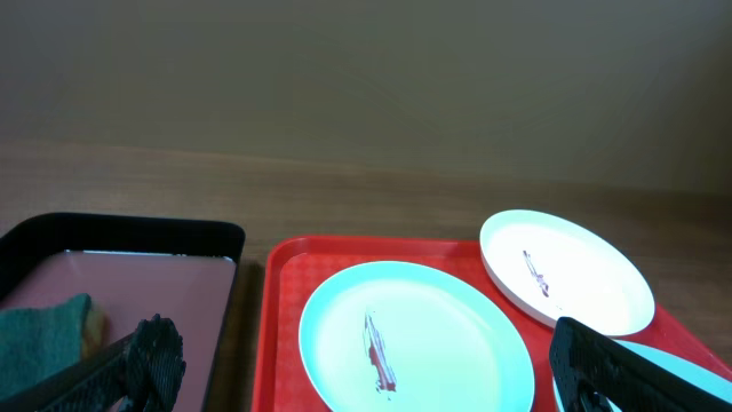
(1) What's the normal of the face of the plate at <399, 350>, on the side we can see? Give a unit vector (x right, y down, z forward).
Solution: (0.16, -0.85, -0.51)
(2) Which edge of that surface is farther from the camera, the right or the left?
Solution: Right.
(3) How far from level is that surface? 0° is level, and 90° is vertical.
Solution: 2°.
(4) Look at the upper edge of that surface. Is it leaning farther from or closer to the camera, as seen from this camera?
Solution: Farther.
